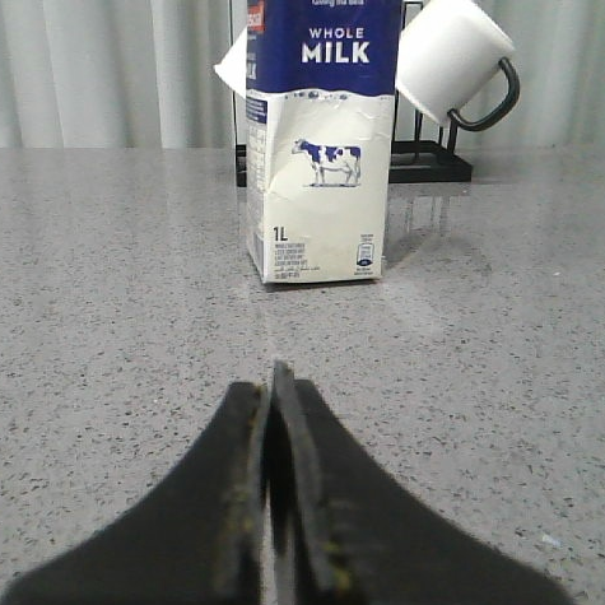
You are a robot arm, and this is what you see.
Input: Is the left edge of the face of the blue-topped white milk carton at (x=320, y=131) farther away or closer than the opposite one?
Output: closer
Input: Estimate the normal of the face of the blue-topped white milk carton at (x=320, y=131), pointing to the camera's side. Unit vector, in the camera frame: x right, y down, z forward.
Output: x=0.16, y=0.38, z=-0.91
